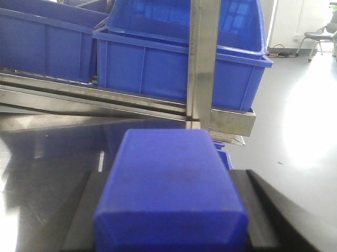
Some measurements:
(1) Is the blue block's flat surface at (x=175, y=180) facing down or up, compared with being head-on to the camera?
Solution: Up.
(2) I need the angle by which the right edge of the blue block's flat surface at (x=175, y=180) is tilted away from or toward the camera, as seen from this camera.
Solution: 2 degrees toward.
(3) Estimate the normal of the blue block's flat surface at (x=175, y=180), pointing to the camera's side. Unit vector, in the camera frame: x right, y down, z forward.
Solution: x=-0.03, y=-0.91, z=-0.42
